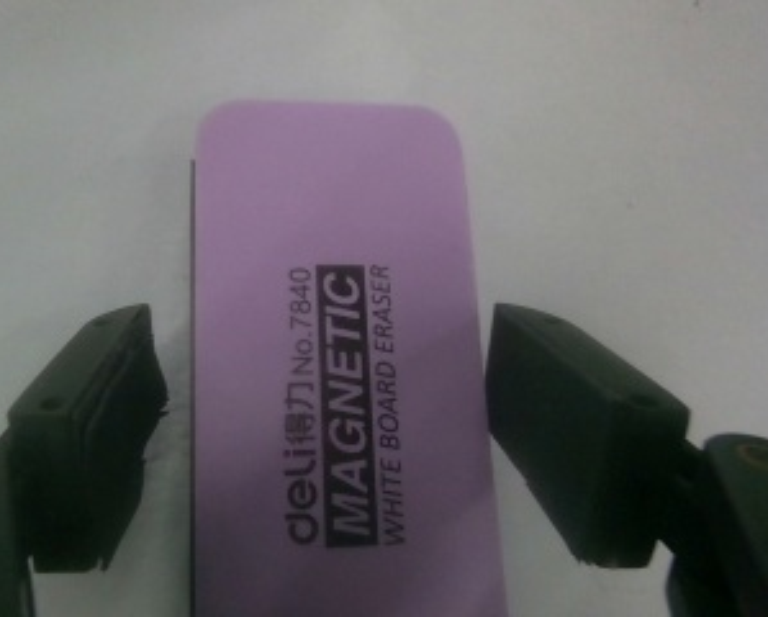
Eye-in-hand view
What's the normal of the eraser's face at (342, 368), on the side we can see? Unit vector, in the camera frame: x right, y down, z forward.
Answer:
(0.29, -0.20, -0.94)
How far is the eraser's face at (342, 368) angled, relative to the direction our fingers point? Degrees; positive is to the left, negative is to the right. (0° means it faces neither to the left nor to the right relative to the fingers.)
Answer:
-6
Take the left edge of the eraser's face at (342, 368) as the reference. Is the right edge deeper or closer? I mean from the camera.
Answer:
Deeper
